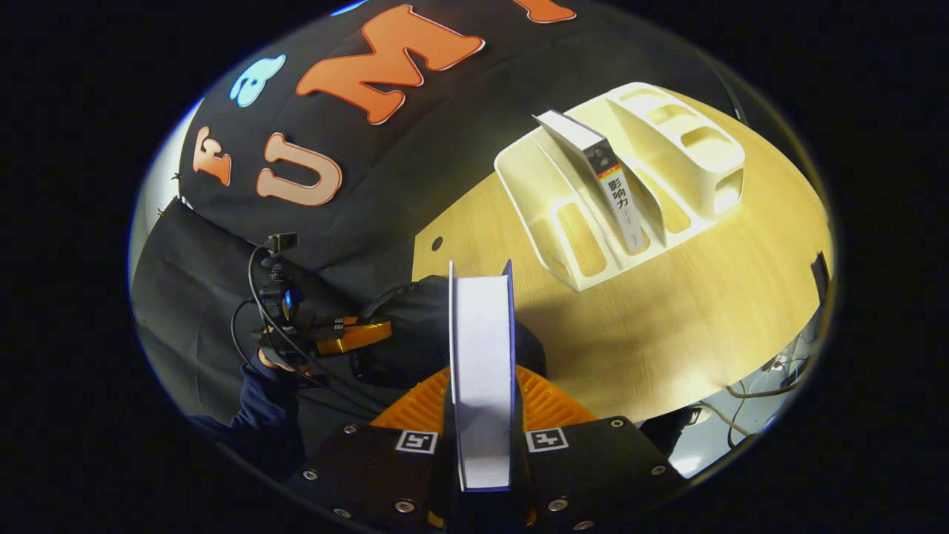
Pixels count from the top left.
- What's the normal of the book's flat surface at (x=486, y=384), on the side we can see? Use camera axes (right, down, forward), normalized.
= x=-0.03, y=-0.40, z=-0.92
